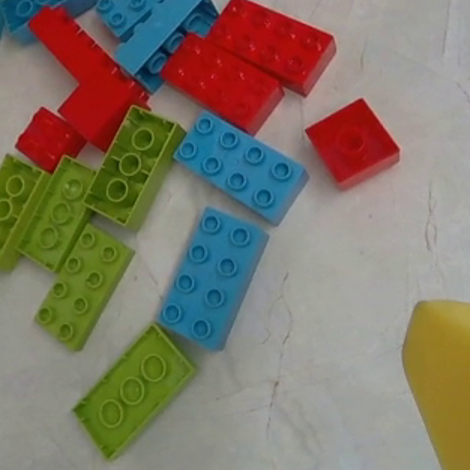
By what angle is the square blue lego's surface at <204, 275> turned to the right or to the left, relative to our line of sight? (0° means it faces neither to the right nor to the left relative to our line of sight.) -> 16 degrees left
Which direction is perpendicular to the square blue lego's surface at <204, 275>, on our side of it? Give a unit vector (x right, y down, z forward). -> x=-0.23, y=-0.15, z=-0.96
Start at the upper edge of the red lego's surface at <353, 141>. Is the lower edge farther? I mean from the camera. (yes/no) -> no
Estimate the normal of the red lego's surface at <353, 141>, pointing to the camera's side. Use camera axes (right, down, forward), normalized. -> x=-0.19, y=-0.14, z=-0.97
